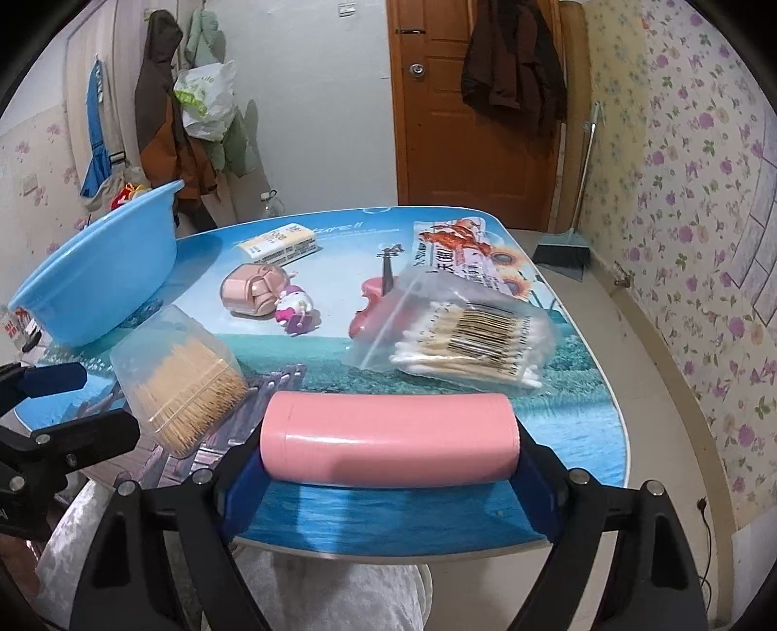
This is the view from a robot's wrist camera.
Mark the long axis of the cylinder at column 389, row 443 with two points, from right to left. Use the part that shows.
column 519, row 436 and column 260, row 436

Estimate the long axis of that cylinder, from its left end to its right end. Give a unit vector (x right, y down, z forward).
x=1.00, y=0.01, z=0.01

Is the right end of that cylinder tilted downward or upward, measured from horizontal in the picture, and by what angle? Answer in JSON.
{"direction": "none", "degrees": 0}

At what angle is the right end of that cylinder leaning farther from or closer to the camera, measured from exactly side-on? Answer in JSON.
{"direction": "farther", "degrees": 1}

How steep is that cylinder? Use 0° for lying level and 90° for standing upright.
4 deg

